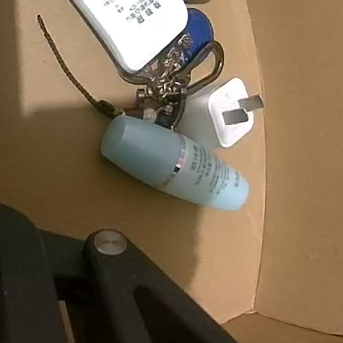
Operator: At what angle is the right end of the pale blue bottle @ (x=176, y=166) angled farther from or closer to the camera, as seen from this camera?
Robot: Farther from the camera by 33 degrees.
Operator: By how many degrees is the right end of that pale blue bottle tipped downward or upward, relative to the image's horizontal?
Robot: Downward by 27 degrees.
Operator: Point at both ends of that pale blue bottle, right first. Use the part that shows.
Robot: (x=246, y=201) and (x=105, y=131)
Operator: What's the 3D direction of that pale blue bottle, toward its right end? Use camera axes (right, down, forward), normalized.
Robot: [0.77, 0.38, 0.51]
